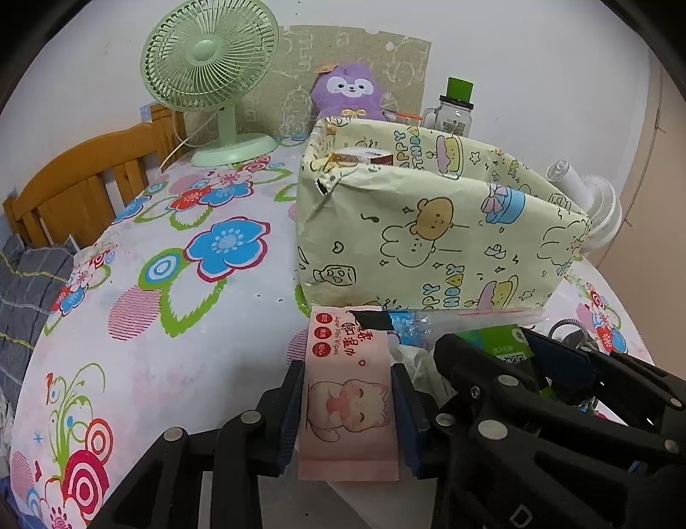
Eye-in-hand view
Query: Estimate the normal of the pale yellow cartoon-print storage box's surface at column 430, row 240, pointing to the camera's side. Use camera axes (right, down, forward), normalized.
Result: [0.05, 0.66, -0.75]
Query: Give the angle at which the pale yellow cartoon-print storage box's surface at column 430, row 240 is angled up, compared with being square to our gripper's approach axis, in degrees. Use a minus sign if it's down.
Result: -34
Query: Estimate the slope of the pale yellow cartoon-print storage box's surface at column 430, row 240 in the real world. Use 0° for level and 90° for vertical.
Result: 89°
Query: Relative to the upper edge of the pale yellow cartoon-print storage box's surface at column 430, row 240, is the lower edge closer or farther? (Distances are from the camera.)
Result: farther
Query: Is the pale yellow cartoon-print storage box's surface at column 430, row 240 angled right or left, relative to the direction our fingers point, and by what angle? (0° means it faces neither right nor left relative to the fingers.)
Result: 4° right
